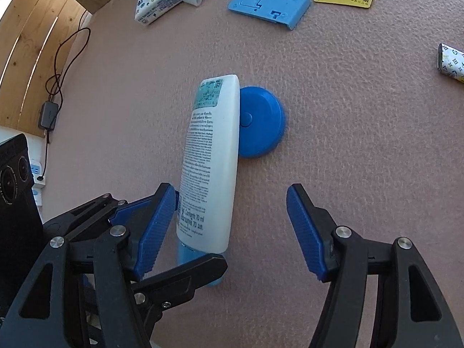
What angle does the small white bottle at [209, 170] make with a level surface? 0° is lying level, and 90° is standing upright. 4 degrees.
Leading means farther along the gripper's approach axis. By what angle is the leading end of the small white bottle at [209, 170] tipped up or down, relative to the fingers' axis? Up by 69 degrees.
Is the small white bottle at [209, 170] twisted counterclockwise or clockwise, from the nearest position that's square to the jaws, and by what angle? Clockwise by 6 degrees.
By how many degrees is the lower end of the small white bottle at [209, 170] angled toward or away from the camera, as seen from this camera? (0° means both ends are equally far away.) Away by 5 degrees.
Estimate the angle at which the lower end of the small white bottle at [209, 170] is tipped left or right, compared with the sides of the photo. Left by 6 degrees.
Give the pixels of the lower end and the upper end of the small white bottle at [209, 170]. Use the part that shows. [200, 266] and [220, 72]
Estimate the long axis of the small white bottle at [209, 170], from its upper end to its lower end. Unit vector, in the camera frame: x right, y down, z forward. (-0.10, 0.99, 0.08)
